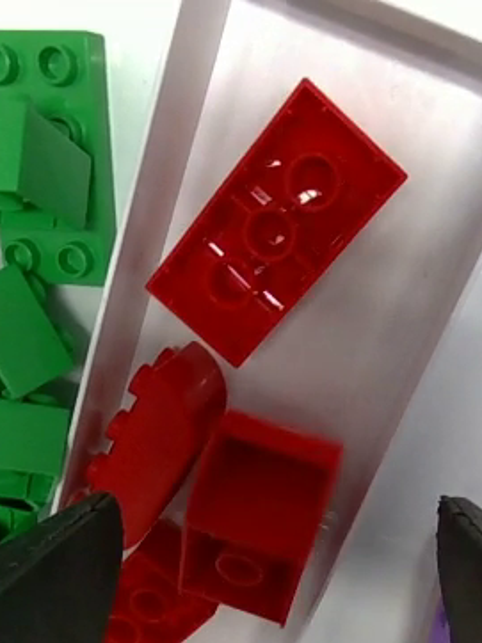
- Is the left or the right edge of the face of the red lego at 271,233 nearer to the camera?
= right
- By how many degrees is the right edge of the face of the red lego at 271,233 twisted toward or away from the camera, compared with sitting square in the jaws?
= 8 degrees toward
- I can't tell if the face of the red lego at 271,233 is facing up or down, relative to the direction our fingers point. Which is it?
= up
